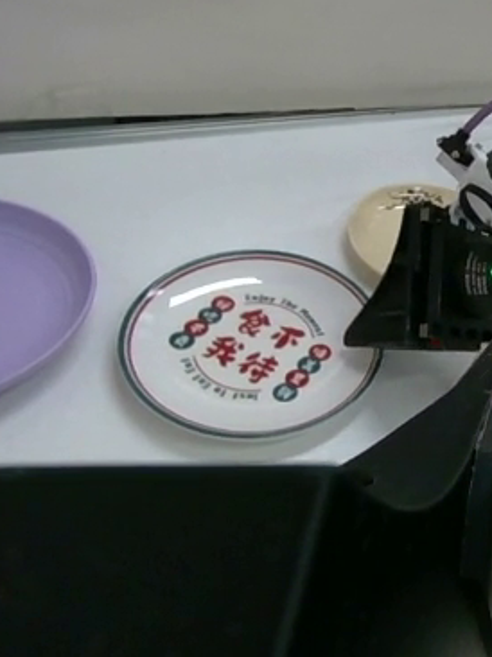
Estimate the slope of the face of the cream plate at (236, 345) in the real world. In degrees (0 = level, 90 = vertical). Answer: 1 degree
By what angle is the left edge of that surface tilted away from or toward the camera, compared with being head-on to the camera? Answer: 1 degree away from the camera
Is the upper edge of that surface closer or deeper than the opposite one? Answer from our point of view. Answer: deeper
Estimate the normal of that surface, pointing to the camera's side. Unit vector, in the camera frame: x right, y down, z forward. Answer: (0.00, -0.66, -0.75)
